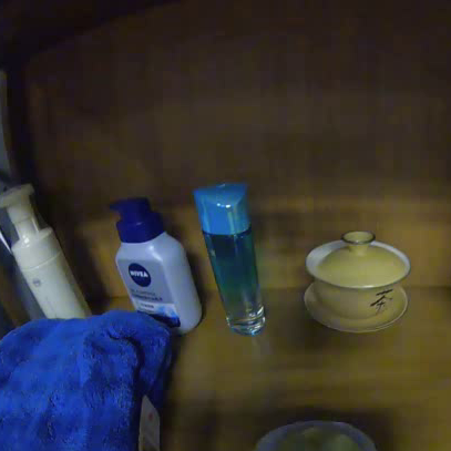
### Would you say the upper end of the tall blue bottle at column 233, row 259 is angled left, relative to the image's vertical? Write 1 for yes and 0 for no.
1

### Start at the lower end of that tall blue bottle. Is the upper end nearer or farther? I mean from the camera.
Nearer

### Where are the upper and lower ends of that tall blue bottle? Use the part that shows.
column 217, row 184 and column 252, row 335

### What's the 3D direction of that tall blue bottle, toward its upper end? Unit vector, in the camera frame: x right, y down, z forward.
(-0.19, -0.94, -0.30)

